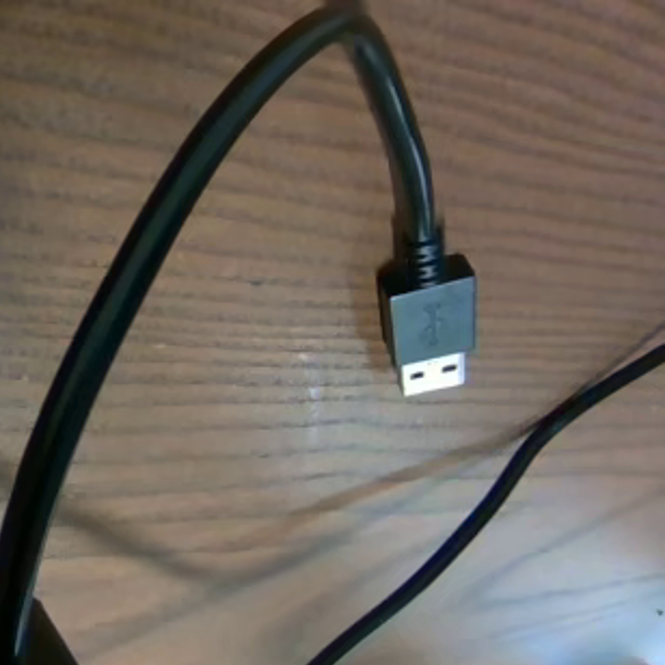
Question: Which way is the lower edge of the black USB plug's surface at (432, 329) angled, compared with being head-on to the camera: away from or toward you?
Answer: away from me

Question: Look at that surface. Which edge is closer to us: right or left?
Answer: the left edge

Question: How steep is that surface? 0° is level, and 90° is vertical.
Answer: 19 degrees

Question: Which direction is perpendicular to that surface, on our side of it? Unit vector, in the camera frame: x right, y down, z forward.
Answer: [0.41, 0.67, -0.62]

